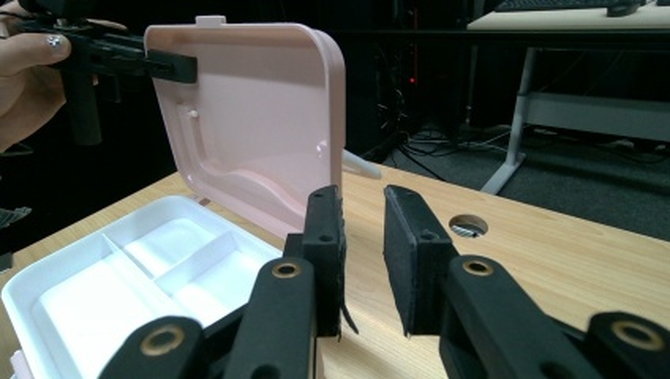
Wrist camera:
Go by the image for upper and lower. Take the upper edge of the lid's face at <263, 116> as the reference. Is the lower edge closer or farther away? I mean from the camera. Farther away
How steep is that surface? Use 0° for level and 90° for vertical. 84 degrees
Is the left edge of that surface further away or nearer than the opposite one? Further away
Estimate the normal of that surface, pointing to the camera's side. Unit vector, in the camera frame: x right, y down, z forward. x=-0.64, y=0.40, z=-0.66
